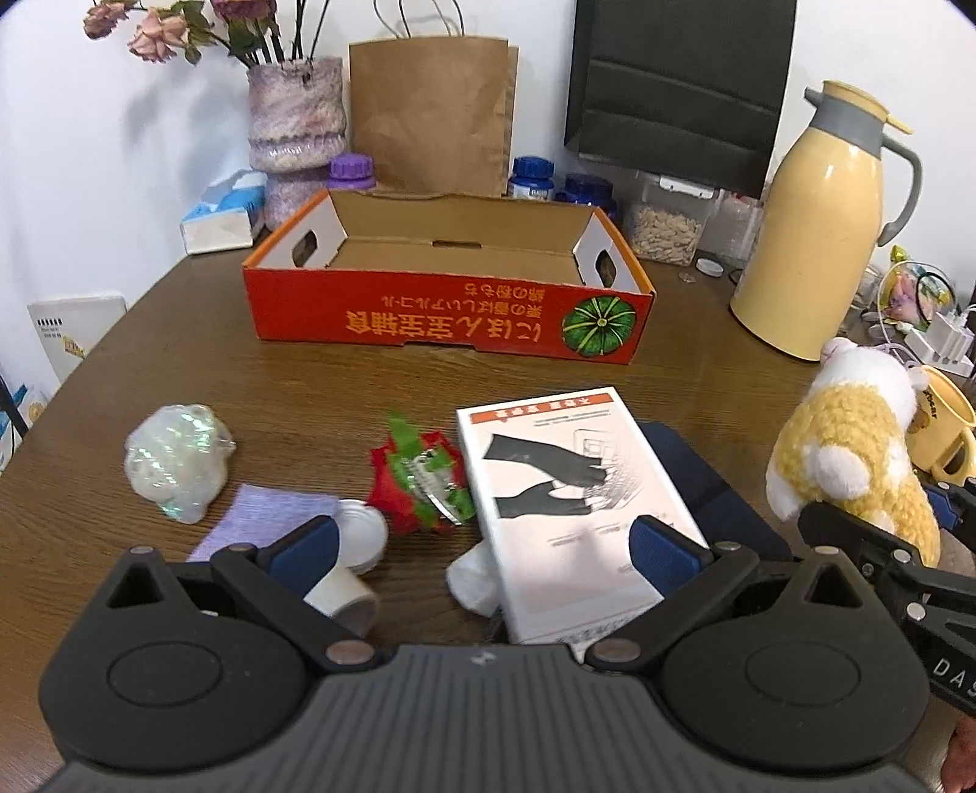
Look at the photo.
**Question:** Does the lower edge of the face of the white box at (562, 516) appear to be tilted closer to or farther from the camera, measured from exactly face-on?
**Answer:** closer to the camera

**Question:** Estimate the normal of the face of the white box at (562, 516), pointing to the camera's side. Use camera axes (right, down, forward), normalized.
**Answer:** x=-0.01, y=-0.74, z=-0.67

